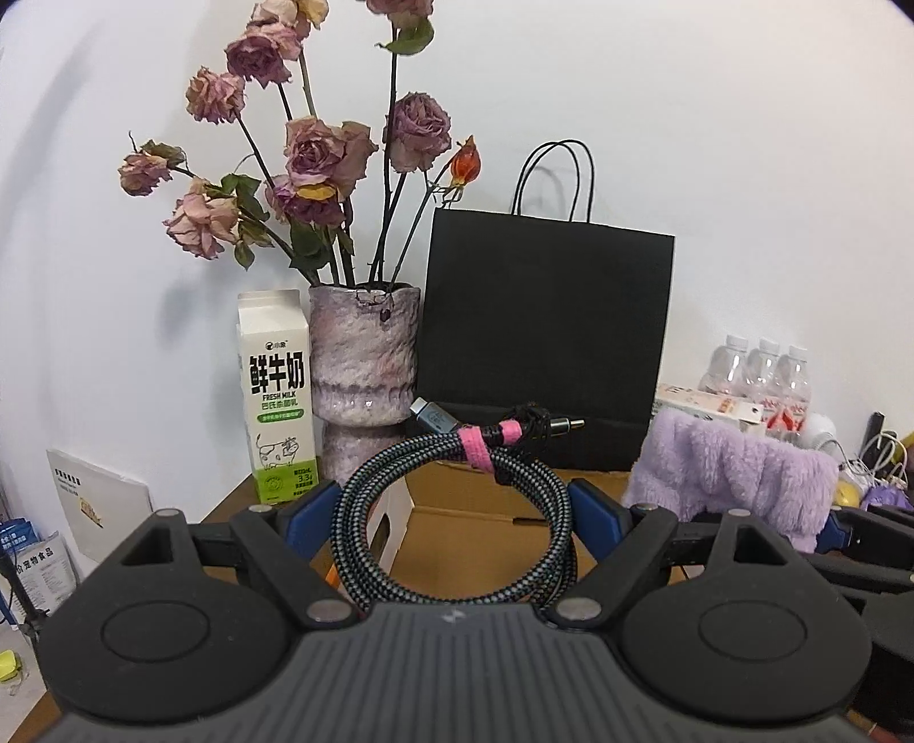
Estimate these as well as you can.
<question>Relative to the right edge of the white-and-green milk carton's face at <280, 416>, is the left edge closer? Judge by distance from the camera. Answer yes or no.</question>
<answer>yes</answer>
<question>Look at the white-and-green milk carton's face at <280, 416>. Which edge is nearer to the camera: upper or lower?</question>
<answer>upper</answer>
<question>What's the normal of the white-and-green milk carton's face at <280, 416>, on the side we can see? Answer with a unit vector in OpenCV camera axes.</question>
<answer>(0.53, 0.23, -0.82)</answer>
